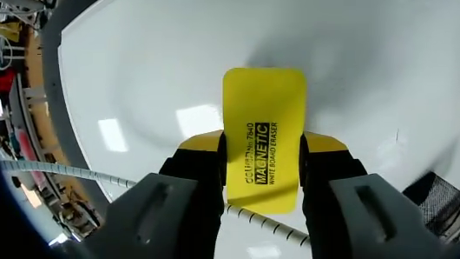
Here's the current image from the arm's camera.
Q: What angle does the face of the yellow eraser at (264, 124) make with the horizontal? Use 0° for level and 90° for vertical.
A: 7°
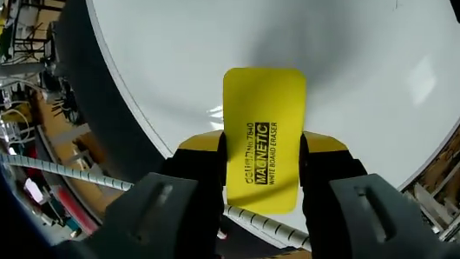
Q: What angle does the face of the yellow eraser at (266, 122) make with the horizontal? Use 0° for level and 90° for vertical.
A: 16°
